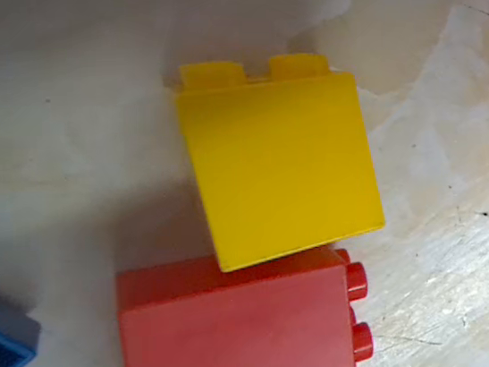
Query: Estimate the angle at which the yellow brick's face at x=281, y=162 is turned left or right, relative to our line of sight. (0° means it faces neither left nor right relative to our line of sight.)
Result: 7° right
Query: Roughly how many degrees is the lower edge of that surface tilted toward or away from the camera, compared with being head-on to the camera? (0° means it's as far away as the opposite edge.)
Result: 9° away from the camera
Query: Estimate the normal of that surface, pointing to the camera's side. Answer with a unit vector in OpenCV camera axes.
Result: [0.09, 0.17, -0.98]
